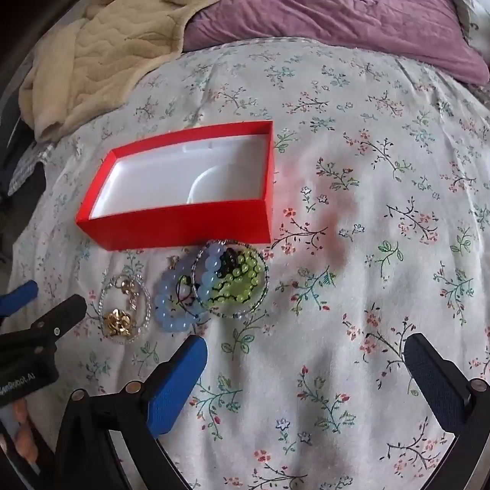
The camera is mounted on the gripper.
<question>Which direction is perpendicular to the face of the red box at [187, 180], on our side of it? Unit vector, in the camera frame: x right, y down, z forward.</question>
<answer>[-0.19, -0.38, -0.90]</answer>
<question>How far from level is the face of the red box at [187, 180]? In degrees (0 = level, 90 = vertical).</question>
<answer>3°.</answer>
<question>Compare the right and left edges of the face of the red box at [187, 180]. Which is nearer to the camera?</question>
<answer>Right.</answer>
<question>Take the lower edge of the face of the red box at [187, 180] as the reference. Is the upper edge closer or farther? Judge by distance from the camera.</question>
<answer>Farther.</answer>
